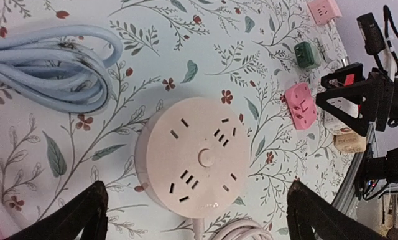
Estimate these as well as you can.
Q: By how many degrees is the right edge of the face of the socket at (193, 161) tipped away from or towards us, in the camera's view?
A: Away from us by 30 degrees.
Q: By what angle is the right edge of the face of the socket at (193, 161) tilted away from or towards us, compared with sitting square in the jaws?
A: Away from us by 31 degrees.
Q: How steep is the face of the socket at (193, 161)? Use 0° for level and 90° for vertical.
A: 0 degrees.
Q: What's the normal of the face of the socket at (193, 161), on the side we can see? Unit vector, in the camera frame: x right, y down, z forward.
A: x=0.52, y=-0.13, z=-0.84
